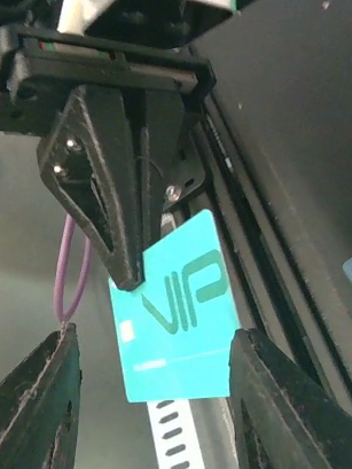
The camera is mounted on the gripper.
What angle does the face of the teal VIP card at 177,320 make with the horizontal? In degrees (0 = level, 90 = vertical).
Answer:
27°
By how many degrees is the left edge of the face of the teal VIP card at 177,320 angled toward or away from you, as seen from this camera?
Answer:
away by 58°
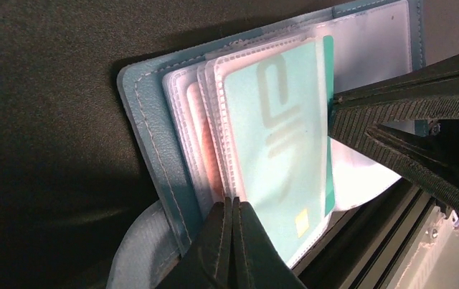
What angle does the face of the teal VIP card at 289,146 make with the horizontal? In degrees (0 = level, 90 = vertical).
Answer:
3°
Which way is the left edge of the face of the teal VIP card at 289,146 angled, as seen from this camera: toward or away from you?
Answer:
toward
